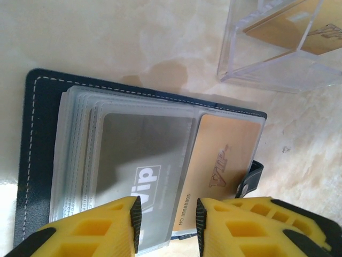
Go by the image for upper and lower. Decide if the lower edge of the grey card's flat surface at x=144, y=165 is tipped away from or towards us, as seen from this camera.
Away
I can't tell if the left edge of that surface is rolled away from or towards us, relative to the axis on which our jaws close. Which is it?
Towards
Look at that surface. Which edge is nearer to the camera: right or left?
The left edge
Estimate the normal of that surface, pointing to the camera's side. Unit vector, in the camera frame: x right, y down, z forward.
x=0.53, y=0.29, z=-0.80
